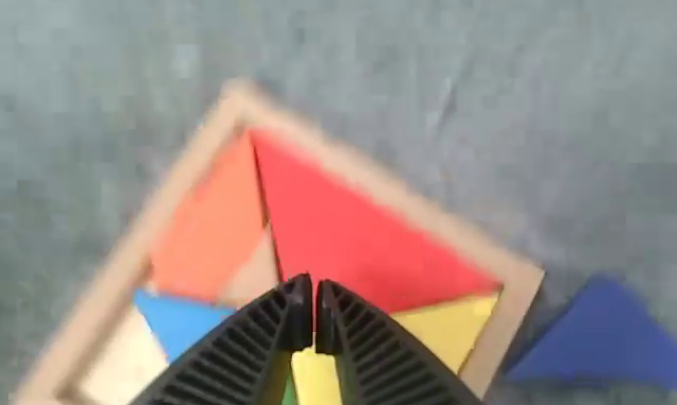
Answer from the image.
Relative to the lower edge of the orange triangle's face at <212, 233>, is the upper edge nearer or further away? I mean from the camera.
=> Further away
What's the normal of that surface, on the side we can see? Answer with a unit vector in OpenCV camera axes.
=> (-0.01, -0.21, -0.98)
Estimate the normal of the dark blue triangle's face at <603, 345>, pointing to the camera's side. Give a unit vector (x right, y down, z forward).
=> (0.00, -0.24, -0.97)
